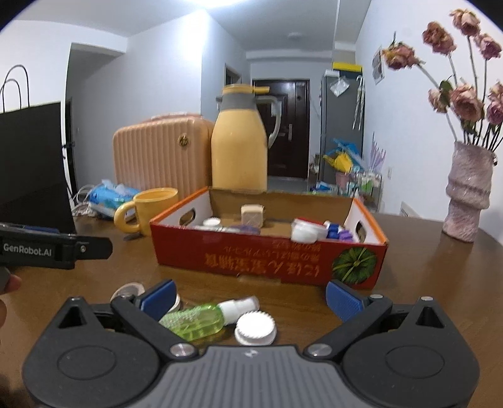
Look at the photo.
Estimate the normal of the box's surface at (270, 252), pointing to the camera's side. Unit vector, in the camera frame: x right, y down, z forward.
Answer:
(-0.22, 0.33, -0.92)
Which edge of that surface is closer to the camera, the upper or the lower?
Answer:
The upper edge.
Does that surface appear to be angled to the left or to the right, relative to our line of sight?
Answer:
To the left.
